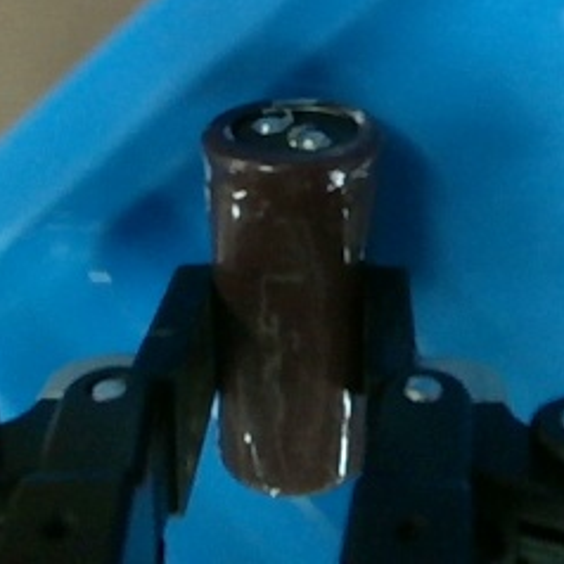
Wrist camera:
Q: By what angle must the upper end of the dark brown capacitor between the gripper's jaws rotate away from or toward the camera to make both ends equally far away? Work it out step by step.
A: Ends: upper (x=294, y=100); lower (x=289, y=493)
Axis, lower to upper (right, down, forward): (0.00, -0.88, -0.48)
Result: Turn it 30° away from the camera.
